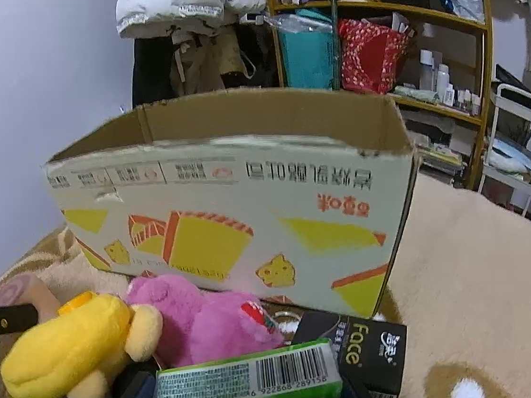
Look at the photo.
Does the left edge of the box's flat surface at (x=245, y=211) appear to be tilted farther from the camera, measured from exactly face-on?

yes

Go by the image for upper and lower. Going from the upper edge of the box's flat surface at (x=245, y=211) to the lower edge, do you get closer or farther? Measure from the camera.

farther

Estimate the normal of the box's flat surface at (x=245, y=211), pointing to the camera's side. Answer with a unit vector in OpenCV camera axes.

(-0.27, 0.53, -0.81)

